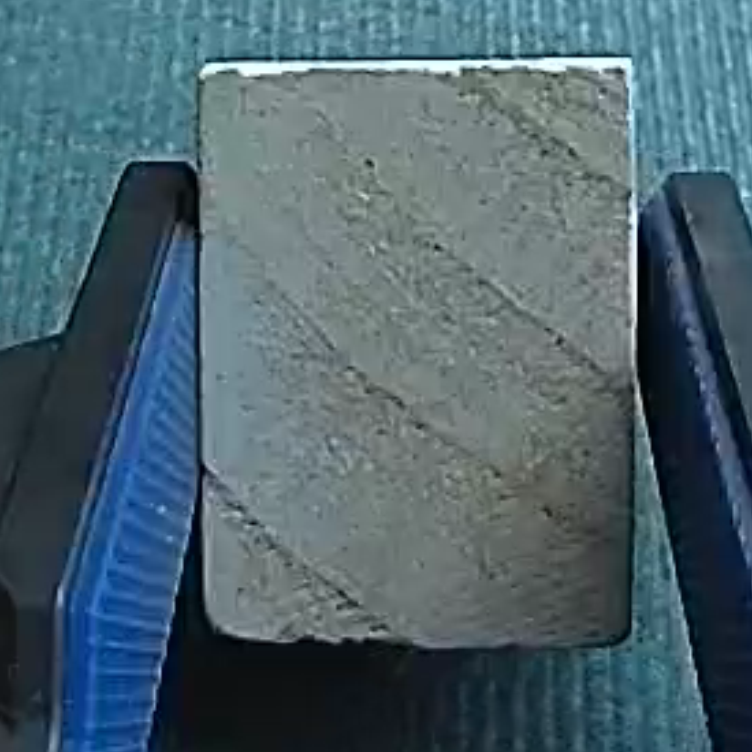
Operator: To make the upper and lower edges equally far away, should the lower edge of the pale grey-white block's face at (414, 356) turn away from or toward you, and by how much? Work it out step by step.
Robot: Normal (right, down, forward): (-0.09, 0.11, -0.99)
Result: turn it toward me by 6°
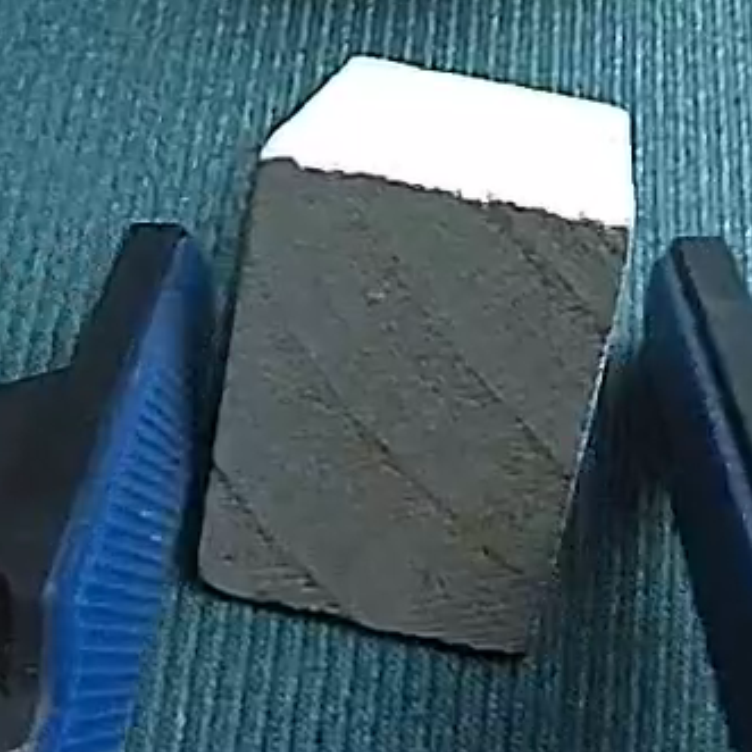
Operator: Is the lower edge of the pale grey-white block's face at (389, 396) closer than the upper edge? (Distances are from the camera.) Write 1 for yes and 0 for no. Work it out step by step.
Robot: Normal (right, down, forward): (-0.14, 0.32, -0.94)
Result: 0
